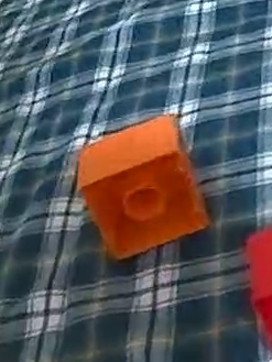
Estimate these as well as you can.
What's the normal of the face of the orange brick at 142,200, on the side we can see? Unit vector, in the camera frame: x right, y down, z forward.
[0.04, 0.58, -0.82]
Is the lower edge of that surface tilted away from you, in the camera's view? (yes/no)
yes
